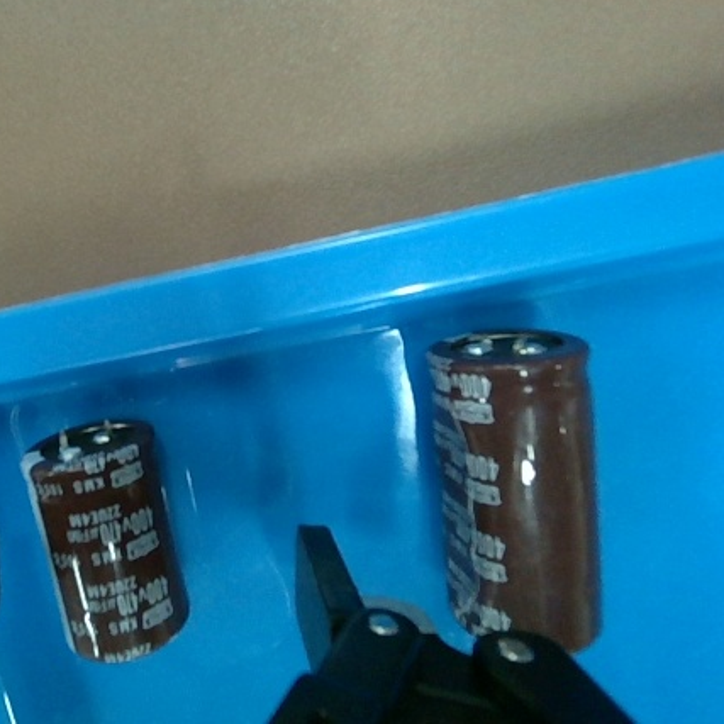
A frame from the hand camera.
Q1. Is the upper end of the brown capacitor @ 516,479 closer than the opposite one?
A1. yes

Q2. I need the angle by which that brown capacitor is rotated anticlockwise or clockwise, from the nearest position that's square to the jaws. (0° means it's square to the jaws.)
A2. 8° anticlockwise

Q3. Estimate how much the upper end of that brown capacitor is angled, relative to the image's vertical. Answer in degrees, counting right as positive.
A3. -4

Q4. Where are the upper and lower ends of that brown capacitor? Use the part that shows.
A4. 504,330 and 528,644

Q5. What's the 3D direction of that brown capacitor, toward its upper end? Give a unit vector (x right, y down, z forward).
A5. [-0.10, -0.97, -0.24]

